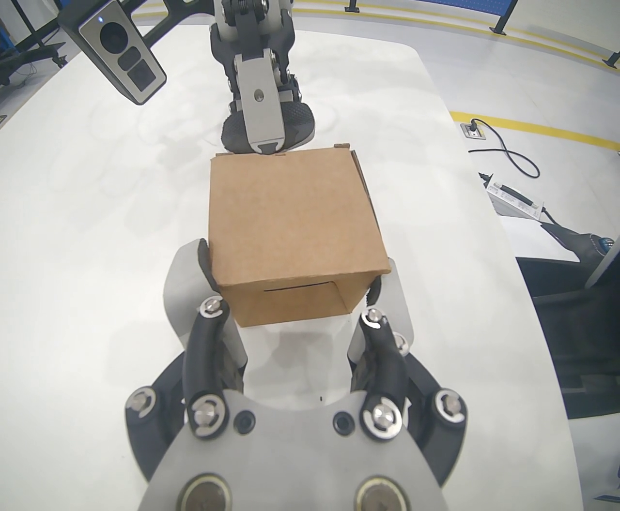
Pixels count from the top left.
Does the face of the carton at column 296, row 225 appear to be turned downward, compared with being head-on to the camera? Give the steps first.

Normal (right, down, forward): x=0.07, y=-0.44, z=-0.90
Result: no

